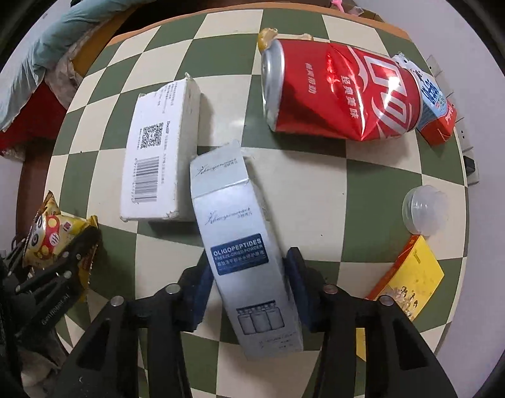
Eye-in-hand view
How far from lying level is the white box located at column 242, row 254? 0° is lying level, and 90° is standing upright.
4°

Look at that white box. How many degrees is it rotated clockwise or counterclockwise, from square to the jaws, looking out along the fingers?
21° counterclockwise

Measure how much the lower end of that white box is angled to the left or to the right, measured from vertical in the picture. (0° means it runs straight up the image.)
18° to the right

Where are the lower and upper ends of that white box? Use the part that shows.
column 279, row 358 and column 209, row 147

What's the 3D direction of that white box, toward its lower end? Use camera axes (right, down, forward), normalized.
(0.31, 0.92, -0.23)

